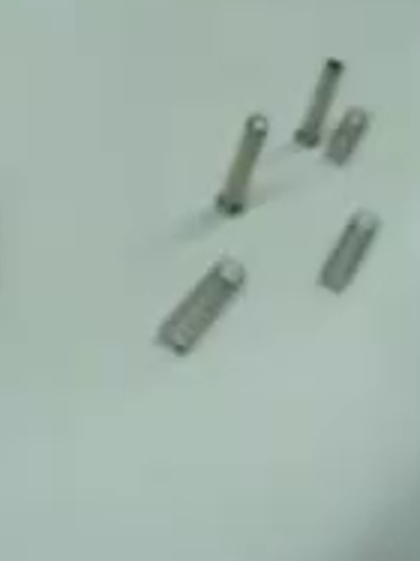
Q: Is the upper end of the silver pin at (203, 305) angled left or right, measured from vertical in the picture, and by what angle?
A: 39 deg right.
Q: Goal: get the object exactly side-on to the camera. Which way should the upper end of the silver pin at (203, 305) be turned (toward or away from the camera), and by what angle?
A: Turn it 36 deg toward the camera.
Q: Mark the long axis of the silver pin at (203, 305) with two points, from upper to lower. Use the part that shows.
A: (237, 262) and (168, 347)
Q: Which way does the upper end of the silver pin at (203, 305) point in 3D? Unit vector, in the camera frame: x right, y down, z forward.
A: x=0.50, y=-0.62, z=0.61
